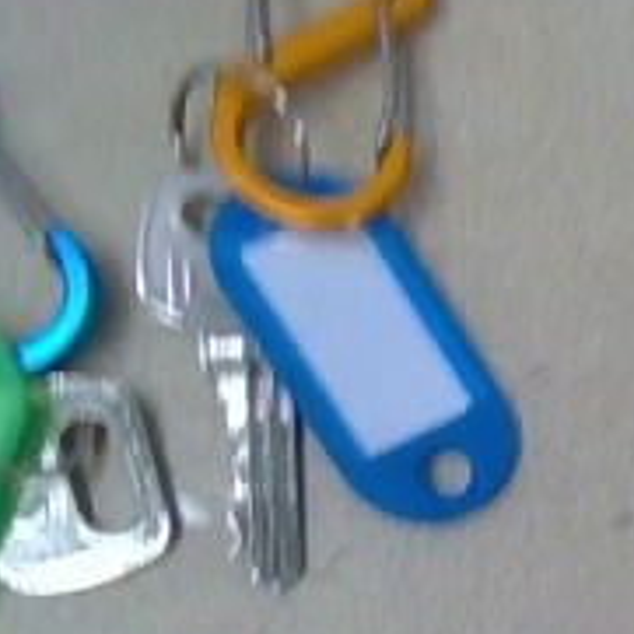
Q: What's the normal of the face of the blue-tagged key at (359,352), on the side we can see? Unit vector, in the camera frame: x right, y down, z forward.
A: [-0.14, -0.29, -0.95]
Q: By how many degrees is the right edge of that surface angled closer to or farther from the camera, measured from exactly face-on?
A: closer to the camera by 7 degrees
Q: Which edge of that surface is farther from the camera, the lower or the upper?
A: the upper edge
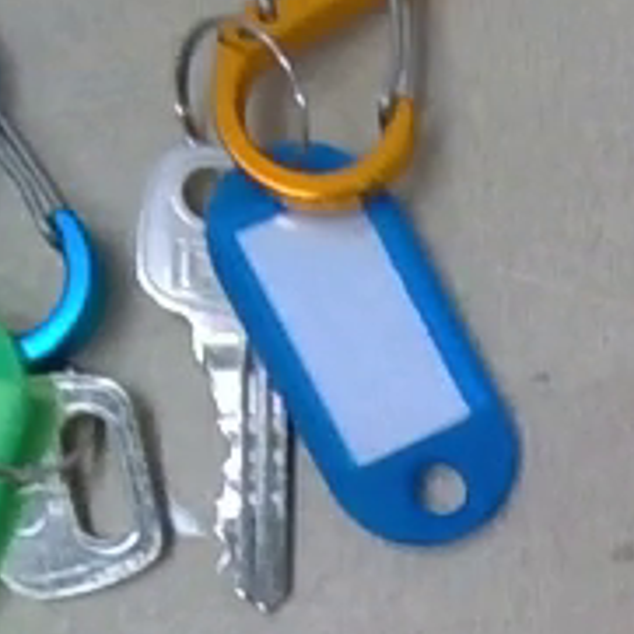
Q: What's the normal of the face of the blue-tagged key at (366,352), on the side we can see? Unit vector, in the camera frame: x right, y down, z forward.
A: [-0.20, -0.33, -0.92]
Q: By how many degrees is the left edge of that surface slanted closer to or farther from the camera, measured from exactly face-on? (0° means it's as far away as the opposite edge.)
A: farther from the camera by 11 degrees
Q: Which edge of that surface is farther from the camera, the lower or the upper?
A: the upper edge
